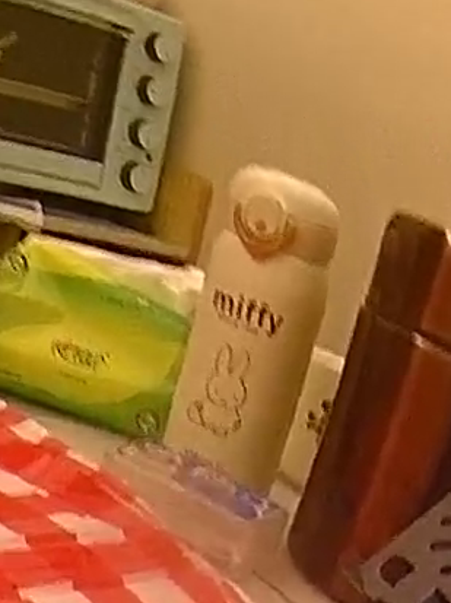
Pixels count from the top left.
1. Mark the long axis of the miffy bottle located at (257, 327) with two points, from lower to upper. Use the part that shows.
(212, 479) and (294, 175)
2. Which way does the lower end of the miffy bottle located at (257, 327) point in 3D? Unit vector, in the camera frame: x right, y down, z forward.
x=-0.29, y=0.95, z=0.12
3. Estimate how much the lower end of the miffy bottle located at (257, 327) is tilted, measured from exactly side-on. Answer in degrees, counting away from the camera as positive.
8
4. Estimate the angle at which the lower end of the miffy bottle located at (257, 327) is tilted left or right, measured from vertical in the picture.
15 degrees left
